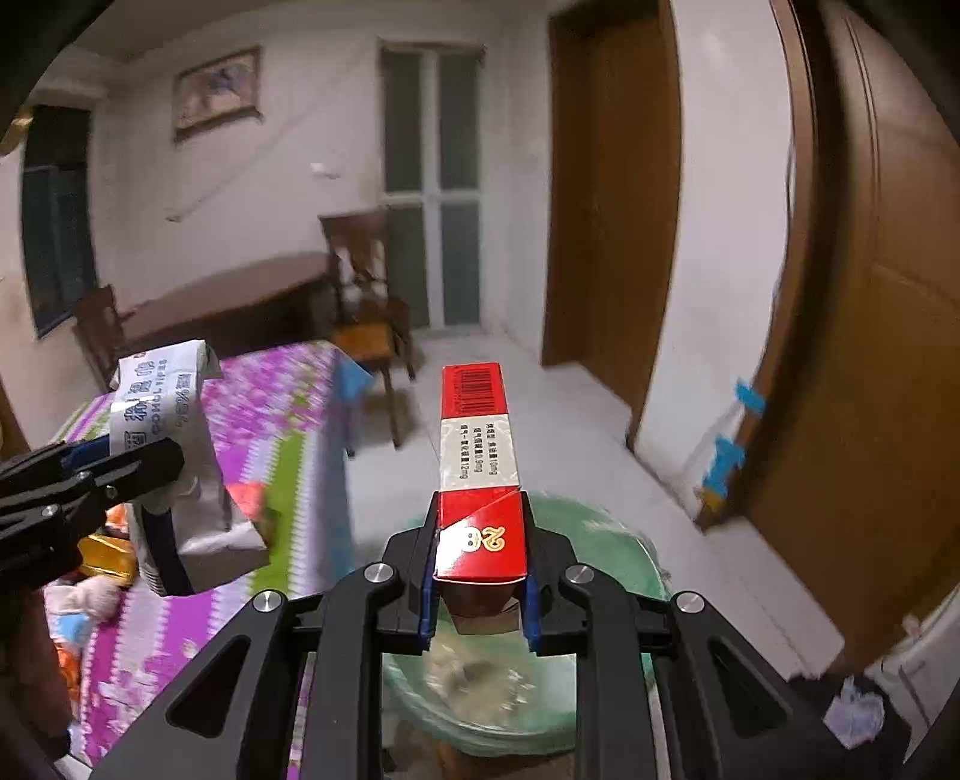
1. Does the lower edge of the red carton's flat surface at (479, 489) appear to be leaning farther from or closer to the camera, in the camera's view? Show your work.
Normal (right, down, forward): (0.01, -0.79, -0.62)
Result: closer
